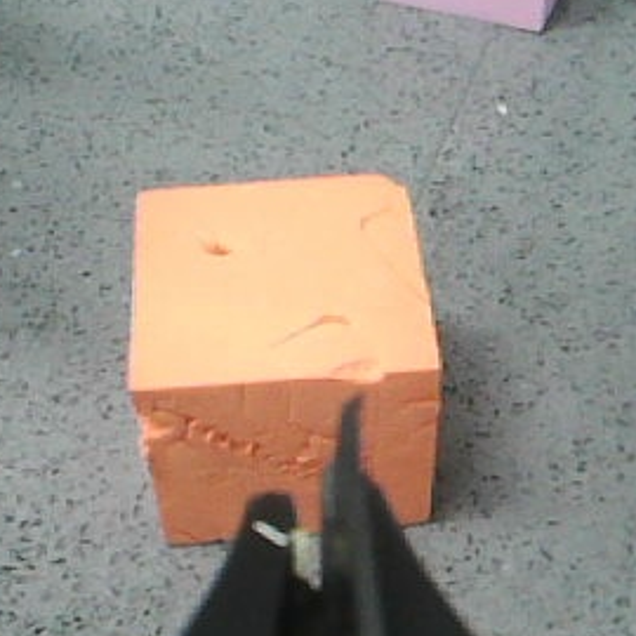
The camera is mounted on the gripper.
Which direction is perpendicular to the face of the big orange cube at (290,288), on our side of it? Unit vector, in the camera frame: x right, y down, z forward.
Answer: (-0.01, -0.66, -0.75)
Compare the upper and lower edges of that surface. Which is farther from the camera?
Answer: the upper edge
